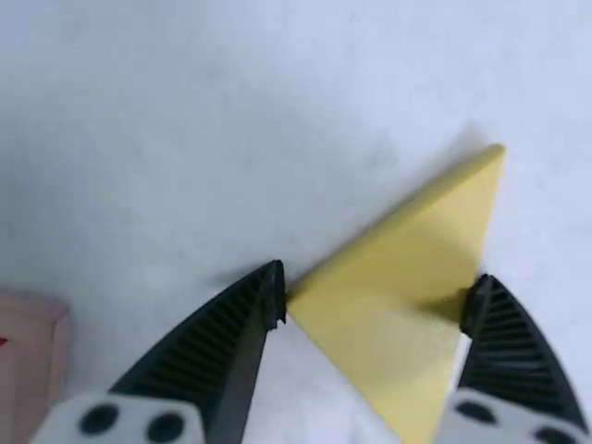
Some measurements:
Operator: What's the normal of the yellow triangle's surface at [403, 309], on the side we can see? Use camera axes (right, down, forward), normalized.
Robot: (-0.01, 0.37, -0.93)
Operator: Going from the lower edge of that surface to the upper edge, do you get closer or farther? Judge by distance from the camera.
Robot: closer
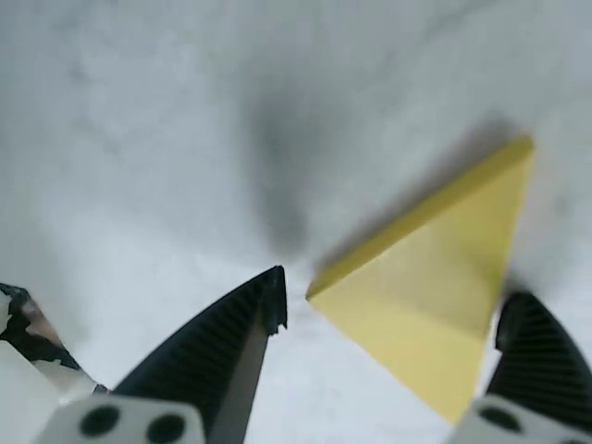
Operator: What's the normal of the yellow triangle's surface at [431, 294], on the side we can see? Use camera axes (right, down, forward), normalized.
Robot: (-0.19, 0.52, -0.83)
